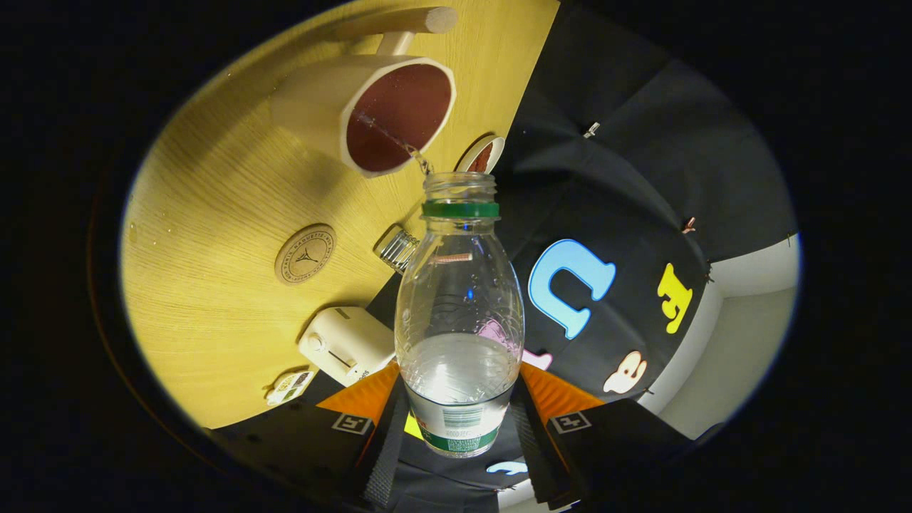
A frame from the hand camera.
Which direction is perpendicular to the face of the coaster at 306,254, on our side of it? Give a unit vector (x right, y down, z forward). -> [0.88, 0.47, -0.09]
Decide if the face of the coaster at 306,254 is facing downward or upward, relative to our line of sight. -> downward
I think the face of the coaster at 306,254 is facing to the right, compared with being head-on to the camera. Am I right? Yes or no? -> yes
